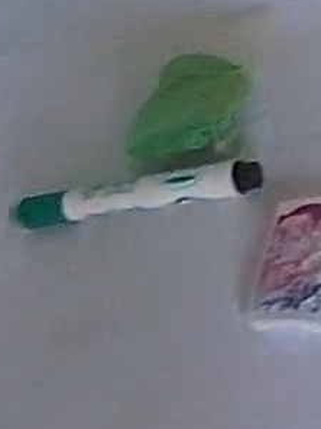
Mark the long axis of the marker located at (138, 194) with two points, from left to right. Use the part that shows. (13, 217) and (264, 174)
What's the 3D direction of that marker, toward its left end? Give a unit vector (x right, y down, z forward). (-0.80, 0.11, 0.59)
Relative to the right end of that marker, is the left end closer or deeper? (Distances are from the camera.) deeper
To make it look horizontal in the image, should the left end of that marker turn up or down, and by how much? turn it up by 10°
